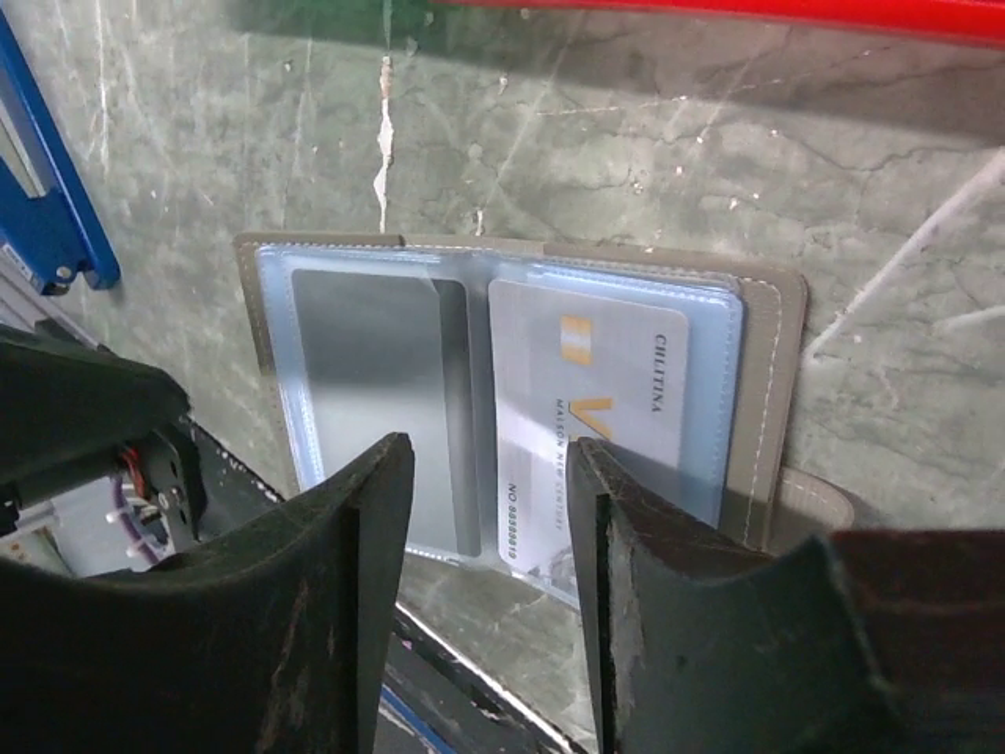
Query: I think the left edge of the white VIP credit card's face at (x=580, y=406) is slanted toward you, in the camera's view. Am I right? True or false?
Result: false
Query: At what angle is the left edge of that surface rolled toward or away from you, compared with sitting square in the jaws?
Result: away by 37°
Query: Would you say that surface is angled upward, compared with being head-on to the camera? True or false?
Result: false
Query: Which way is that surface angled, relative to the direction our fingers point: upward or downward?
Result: up
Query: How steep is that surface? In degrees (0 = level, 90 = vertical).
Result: 2°
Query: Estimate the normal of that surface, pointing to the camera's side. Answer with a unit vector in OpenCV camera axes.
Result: x=-0.62, y=0.35, z=-0.71
